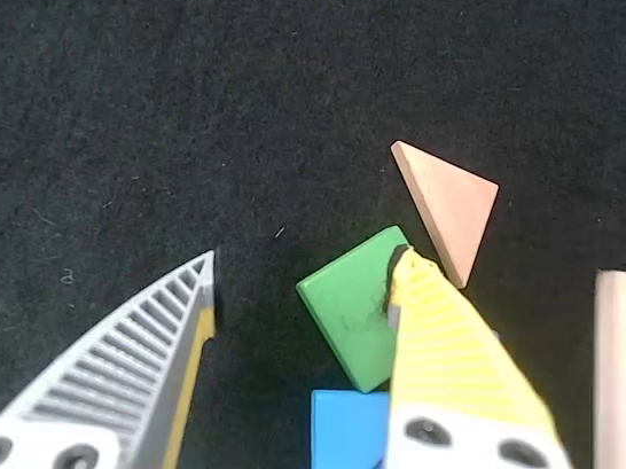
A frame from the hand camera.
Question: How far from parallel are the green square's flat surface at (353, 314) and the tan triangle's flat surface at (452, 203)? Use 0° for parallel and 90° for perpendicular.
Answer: 2°.

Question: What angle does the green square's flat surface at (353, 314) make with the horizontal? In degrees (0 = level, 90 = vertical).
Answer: 2°.

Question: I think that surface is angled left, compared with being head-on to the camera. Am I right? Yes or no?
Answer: No.

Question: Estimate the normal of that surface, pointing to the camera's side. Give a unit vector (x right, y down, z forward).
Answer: (0.16, -0.09, -0.98)

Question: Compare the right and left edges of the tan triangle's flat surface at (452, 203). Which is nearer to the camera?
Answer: The left edge.

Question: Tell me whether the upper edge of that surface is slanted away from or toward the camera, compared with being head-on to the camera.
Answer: Away from the camera.

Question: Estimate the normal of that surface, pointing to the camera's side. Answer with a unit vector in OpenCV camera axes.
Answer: (0.20, -0.12, -0.97)

